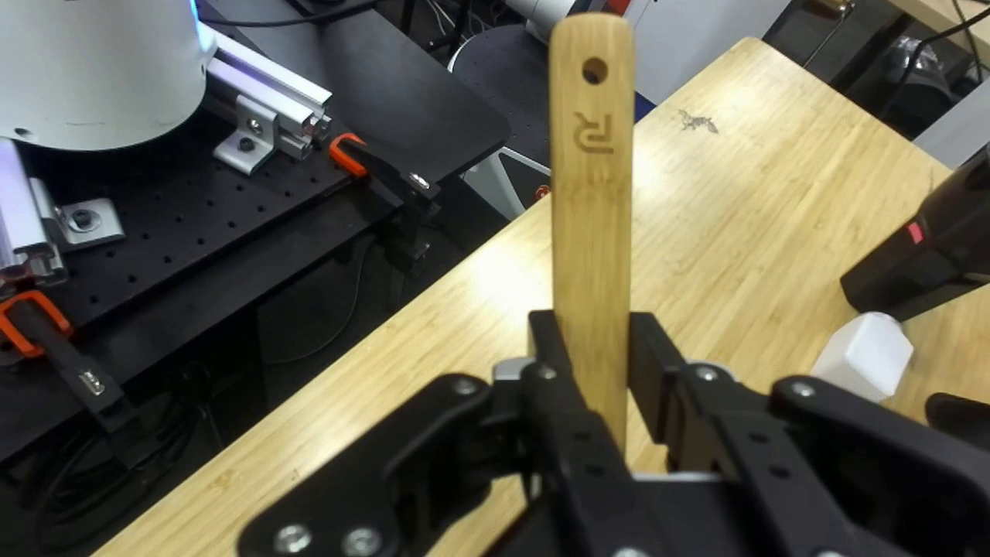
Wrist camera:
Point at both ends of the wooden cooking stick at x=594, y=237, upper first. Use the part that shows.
x=591, y=13 and x=597, y=449
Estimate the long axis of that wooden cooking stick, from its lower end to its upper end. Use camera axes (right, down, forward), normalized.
(-0.04, -0.99, -0.12)
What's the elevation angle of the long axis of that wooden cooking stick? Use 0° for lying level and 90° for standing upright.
38 degrees
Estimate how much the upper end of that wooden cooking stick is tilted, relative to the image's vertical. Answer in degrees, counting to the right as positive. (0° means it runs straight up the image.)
-1
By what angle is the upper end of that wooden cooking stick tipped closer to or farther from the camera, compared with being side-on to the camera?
Closer by 3 degrees
